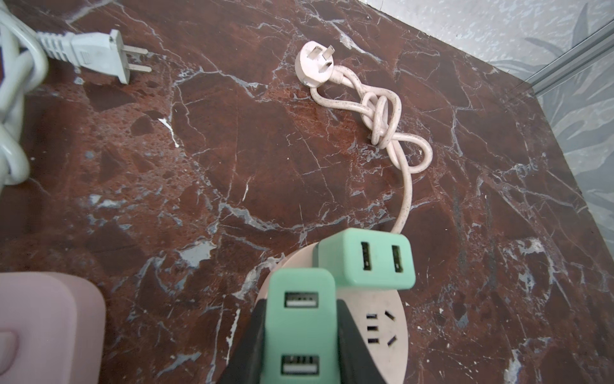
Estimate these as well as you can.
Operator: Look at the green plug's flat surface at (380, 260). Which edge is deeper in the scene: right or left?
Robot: The right edge.
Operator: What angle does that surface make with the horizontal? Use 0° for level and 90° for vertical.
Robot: 2°.
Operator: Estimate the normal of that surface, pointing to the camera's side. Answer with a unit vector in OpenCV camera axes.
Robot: (0.34, -0.33, -0.88)
